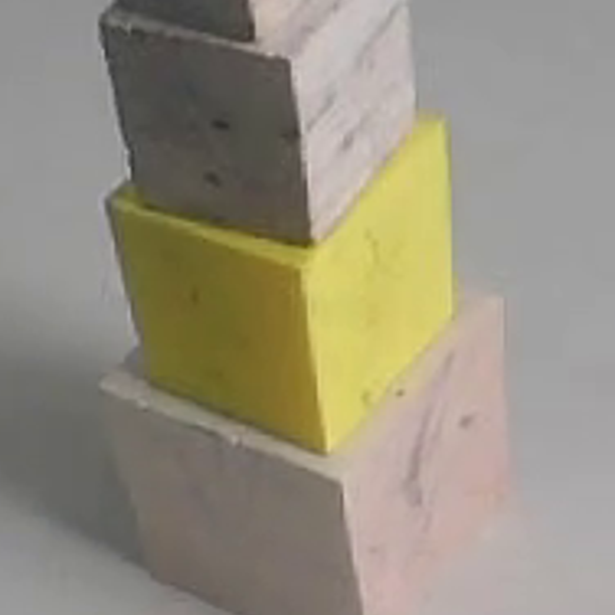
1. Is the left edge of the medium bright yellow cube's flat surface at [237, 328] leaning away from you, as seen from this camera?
Yes
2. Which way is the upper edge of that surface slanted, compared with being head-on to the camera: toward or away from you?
Toward
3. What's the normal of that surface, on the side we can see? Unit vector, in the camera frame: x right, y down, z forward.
[-0.55, 0.59, -0.59]
